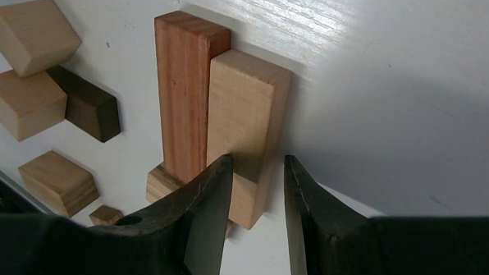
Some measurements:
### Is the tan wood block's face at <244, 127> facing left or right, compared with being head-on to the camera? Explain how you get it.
Normal (right, down, forward): x=-0.52, y=0.50, z=-0.69
Result: left

